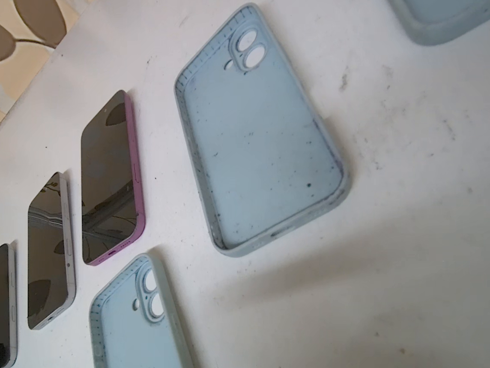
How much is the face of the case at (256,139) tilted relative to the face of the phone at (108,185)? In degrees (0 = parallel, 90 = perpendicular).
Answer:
1°
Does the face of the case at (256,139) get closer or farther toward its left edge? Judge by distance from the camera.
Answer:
farther
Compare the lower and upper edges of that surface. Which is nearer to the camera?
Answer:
the lower edge
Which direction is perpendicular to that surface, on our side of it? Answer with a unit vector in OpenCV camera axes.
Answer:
x=-0.48, y=-0.41, z=-0.78
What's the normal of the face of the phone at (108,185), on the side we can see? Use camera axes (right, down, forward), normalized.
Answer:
x=-0.47, y=-0.39, z=-0.79
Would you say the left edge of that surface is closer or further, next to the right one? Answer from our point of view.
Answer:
further
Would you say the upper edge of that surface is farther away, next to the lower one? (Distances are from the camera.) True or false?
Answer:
true
